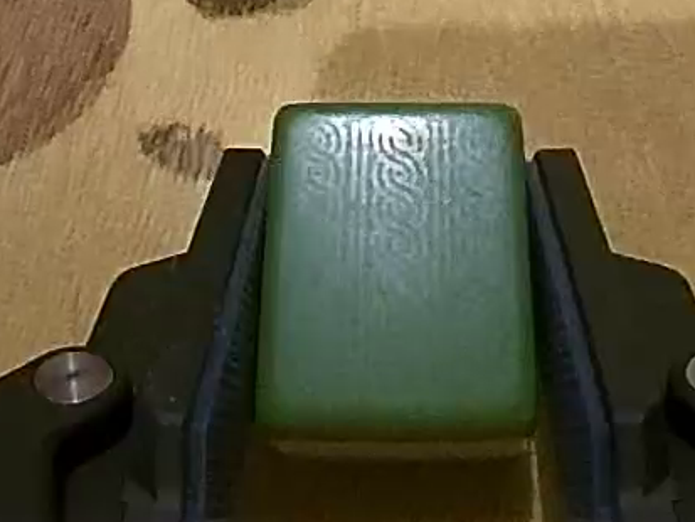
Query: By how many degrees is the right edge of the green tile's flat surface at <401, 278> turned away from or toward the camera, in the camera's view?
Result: Toward by 4 deg
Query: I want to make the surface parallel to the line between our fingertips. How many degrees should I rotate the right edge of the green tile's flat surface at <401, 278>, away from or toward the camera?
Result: Turn it away from the camera by 4 deg
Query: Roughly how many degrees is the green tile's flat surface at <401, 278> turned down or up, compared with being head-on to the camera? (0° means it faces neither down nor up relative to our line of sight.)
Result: Up by 21 deg
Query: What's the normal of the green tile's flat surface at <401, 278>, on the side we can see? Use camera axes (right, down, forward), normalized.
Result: x=-0.11, y=-0.37, z=-0.92
